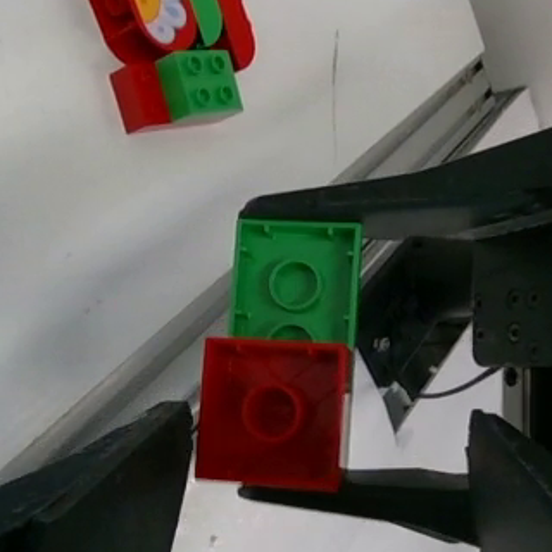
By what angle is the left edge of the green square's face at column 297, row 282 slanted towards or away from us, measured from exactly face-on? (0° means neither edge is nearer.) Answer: 6 deg away from us.
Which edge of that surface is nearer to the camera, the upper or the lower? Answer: The lower edge.
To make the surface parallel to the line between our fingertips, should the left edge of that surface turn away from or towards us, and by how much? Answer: Turn it 1 deg towards us.
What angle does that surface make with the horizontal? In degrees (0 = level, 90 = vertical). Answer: 51 deg.
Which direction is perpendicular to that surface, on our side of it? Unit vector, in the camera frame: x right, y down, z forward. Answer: x=-0.13, y=-0.20, z=-0.97
